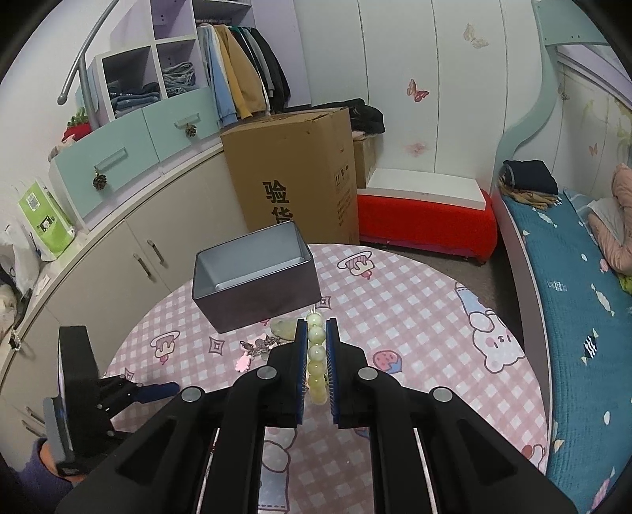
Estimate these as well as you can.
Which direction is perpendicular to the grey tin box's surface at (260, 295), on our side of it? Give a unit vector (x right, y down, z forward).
(0.31, 0.57, -0.76)
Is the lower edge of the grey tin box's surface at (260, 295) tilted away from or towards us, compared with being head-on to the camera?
away from us
